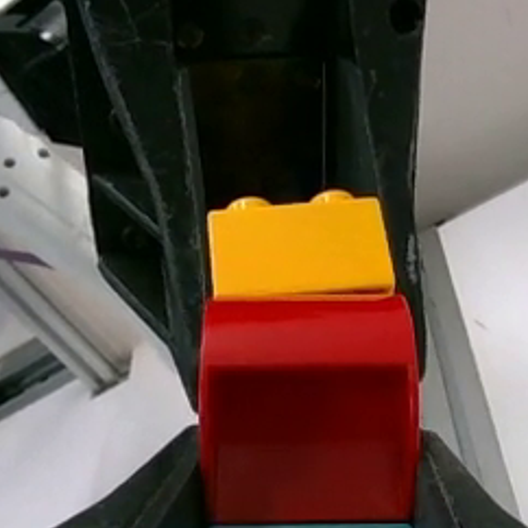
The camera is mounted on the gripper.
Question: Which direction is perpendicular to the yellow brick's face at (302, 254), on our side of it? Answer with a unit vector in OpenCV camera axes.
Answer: (0.00, -0.74, -0.67)

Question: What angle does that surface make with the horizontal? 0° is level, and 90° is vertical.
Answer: 35 degrees

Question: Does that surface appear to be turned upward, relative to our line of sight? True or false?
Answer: true

